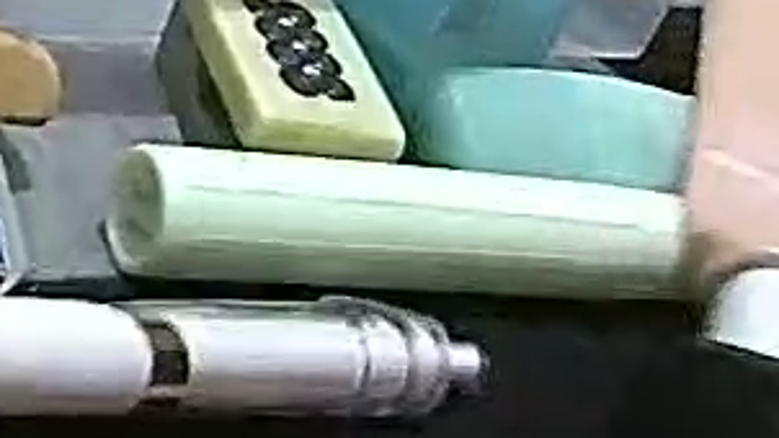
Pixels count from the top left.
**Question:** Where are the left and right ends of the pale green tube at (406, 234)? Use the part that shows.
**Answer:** (108, 212) and (698, 256)

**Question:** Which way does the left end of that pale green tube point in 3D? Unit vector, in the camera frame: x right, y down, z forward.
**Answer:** x=-0.78, y=-0.06, z=-0.62

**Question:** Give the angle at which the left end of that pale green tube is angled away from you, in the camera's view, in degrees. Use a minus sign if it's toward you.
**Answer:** -41

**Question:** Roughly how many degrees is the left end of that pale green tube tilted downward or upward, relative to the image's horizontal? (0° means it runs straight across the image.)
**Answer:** 4 deg up

